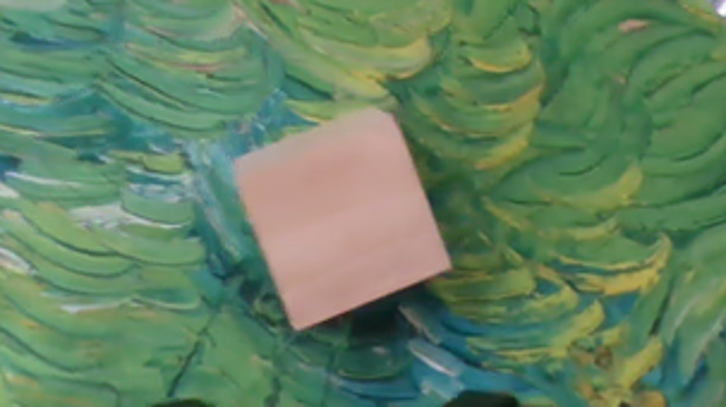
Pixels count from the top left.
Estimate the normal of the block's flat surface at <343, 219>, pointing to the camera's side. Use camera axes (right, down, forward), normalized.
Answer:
x=0.10, y=0.12, z=-0.99
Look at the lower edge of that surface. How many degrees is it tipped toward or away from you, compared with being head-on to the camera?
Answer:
8 deg away from me.
